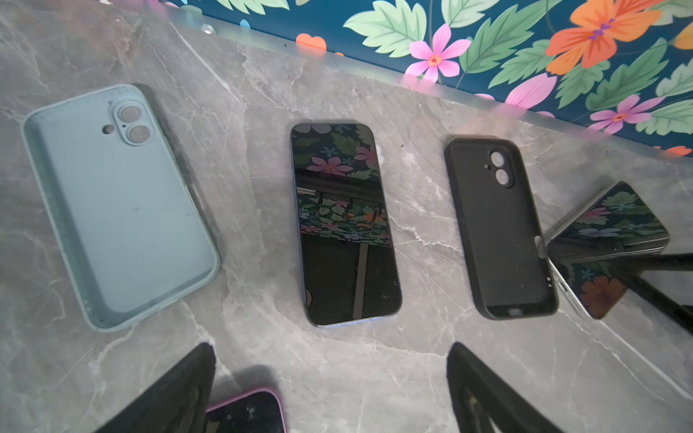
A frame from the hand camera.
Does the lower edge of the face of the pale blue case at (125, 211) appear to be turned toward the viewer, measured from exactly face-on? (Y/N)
Y
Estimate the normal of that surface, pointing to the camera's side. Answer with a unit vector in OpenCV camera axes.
[0.26, -0.30, -0.92]
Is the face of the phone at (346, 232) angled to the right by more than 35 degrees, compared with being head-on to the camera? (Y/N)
N
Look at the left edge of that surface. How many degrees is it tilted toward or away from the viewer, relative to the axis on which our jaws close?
10 degrees toward the viewer.
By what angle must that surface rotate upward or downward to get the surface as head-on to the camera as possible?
Turn it 14 degrees downward.
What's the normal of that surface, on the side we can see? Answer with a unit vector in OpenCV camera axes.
[0.24, -0.29, -0.93]
